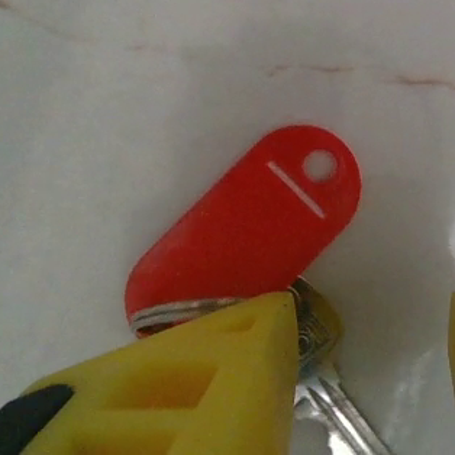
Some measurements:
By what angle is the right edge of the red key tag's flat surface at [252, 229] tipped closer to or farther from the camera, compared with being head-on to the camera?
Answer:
0°
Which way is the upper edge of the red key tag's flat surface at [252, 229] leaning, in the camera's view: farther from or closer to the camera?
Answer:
Closer
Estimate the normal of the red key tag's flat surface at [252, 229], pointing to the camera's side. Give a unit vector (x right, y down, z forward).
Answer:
[-0.04, 0.17, -0.98]
